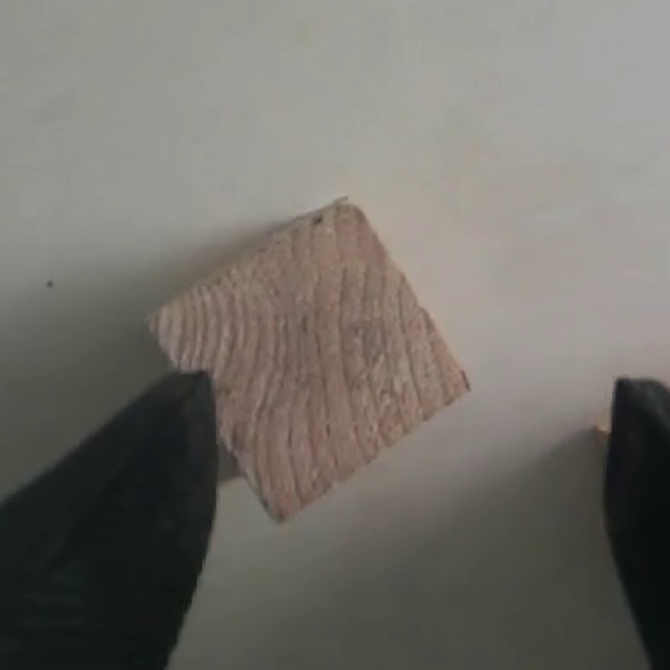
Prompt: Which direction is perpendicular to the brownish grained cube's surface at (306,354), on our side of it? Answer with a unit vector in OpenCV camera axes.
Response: x=0.16, y=0.05, z=-0.99

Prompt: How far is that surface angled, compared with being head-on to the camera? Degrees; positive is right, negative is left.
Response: 8

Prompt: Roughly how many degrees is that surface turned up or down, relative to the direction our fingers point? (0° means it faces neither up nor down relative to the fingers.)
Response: up by 26°

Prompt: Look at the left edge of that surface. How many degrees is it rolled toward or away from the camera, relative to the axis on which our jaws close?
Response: toward by 14°

